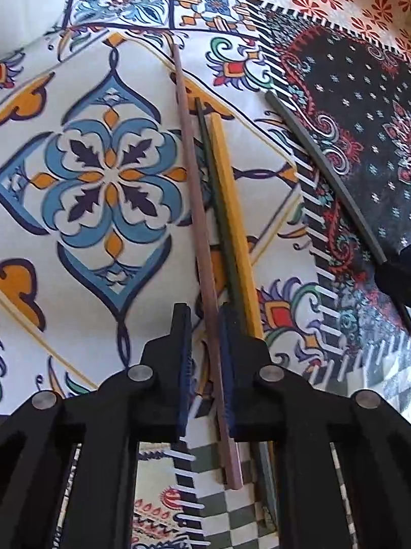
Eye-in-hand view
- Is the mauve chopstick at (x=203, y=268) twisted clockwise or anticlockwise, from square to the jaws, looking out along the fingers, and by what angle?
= 8 deg anticlockwise
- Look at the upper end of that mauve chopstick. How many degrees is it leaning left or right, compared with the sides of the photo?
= 7 deg left
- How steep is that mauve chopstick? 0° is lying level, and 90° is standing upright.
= 0 deg
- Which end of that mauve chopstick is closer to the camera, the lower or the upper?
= the lower end
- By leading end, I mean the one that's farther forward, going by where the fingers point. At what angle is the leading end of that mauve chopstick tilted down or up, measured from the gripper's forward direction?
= 62 deg up
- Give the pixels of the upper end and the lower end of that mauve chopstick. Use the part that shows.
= (x=176, y=44) and (x=232, y=490)
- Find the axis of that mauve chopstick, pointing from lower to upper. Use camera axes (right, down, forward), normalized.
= x=-0.12, y=-0.99, z=0.08
